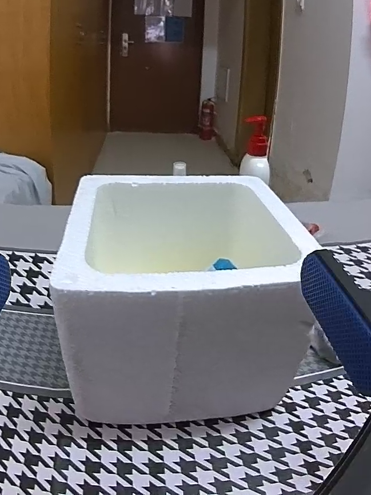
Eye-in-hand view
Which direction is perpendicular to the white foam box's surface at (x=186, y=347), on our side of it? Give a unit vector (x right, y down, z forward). x=0.15, y=0.55, z=-0.82
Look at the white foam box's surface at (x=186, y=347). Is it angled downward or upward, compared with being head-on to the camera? down
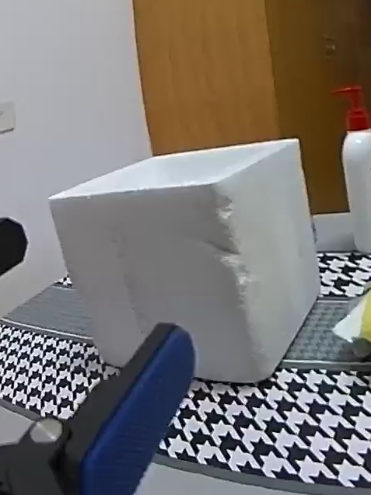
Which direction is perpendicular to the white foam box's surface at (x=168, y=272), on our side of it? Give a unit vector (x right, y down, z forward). x=-0.50, y=0.36, z=-0.79
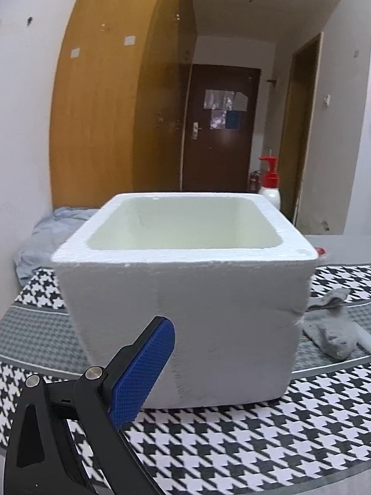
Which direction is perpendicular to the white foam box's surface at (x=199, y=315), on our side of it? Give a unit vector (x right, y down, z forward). x=-0.04, y=0.42, z=-0.91
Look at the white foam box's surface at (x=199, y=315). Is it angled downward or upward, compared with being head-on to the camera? down
